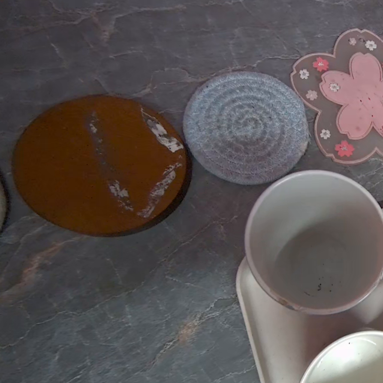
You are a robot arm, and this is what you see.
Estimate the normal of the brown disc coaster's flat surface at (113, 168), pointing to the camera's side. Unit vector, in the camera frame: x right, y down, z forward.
[-0.34, -0.35, -0.87]
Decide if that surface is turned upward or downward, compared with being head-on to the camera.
Upward.
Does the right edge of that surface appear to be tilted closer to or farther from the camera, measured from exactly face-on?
Closer to the camera.
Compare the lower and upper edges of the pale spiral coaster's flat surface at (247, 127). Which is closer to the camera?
The lower edge.
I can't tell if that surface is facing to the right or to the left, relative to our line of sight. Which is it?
To the left.
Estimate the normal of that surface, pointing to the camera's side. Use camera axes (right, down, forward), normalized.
[-0.33, -0.35, -0.88]
